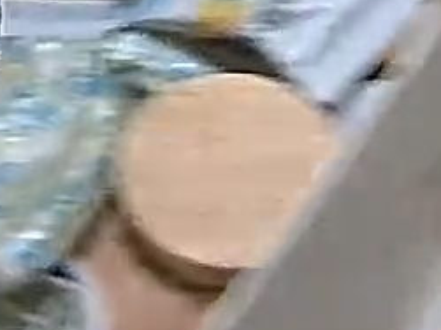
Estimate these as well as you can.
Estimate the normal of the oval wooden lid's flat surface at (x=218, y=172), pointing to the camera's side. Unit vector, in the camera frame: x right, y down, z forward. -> [-0.05, -0.48, -0.87]
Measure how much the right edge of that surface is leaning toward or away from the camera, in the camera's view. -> 3 degrees toward
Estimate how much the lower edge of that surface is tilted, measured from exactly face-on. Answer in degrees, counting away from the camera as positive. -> -29
